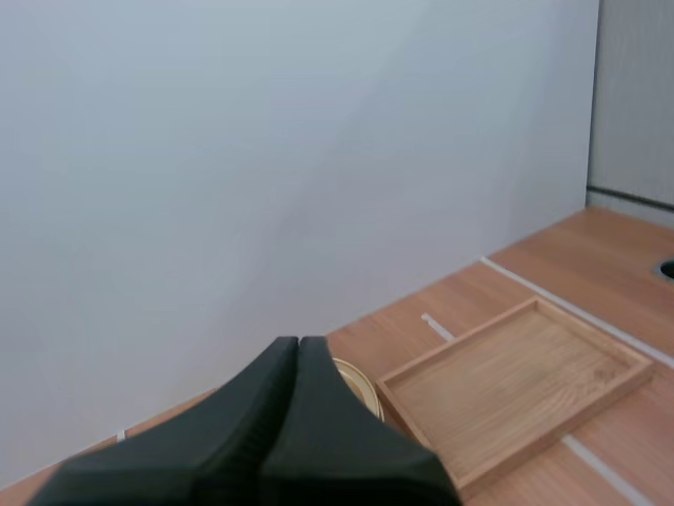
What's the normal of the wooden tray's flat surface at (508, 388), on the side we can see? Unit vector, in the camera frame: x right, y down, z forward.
x=-0.22, y=-0.85, z=-0.48
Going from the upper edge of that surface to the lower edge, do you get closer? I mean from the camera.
Yes
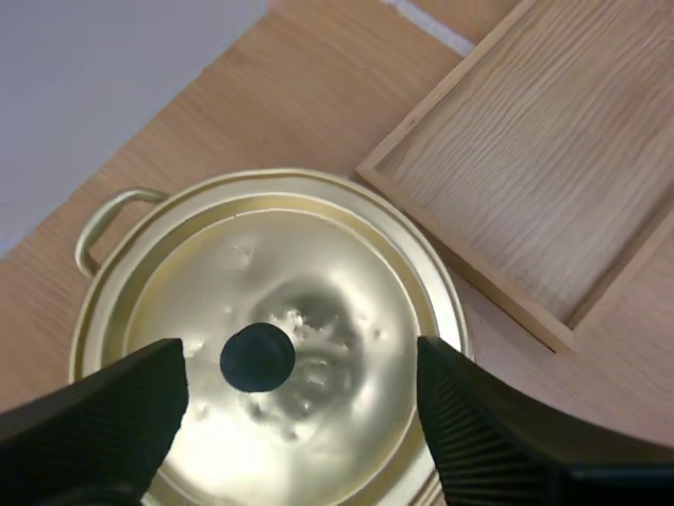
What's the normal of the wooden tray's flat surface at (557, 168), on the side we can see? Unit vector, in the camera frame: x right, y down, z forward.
x=-0.08, y=-0.23, z=-0.97
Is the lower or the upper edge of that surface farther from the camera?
Upper
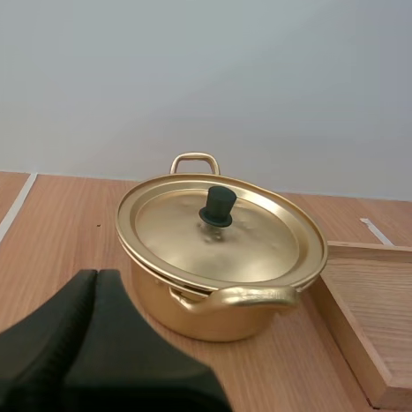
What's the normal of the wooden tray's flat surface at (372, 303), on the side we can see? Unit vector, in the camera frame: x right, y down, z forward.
x=0.17, y=-0.85, z=-0.50
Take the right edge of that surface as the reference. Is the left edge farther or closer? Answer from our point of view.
Closer
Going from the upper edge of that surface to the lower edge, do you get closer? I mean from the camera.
Yes
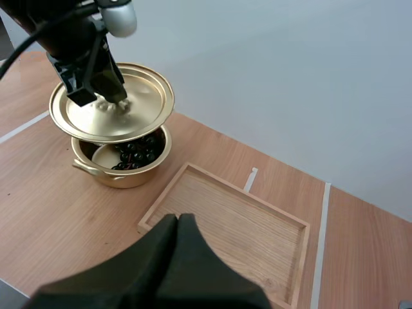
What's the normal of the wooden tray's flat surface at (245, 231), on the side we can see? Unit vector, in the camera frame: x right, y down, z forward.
x=0.21, y=-0.66, z=-0.72
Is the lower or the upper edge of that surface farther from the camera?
Upper
